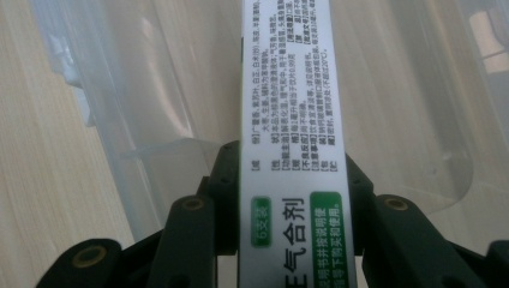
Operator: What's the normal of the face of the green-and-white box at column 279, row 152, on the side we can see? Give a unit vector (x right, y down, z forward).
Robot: x=0.04, y=-0.27, z=-0.96
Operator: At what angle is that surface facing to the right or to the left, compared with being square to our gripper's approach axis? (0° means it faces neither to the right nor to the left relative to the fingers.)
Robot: To the right by 2°
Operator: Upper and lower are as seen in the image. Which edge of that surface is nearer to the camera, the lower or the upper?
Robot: The lower edge
